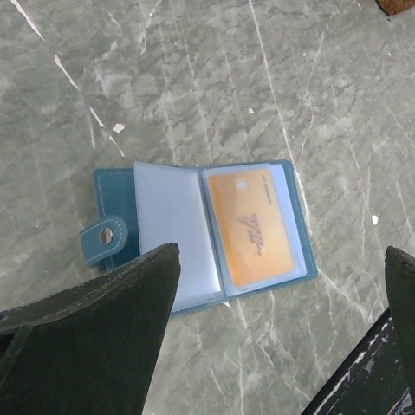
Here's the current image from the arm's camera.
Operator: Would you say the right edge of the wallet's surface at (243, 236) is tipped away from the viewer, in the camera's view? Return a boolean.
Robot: true
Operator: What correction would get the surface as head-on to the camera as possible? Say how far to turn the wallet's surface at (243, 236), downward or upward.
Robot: turn it down by 10 degrees
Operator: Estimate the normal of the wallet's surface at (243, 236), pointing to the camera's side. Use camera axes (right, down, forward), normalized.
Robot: [0.31, -0.22, -0.93]
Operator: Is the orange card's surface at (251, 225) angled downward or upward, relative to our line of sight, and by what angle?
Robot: up by 12 degrees
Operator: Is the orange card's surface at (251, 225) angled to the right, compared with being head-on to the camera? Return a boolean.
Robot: true
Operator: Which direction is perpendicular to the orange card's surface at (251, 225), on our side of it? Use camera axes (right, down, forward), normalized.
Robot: [0.29, -0.23, -0.93]
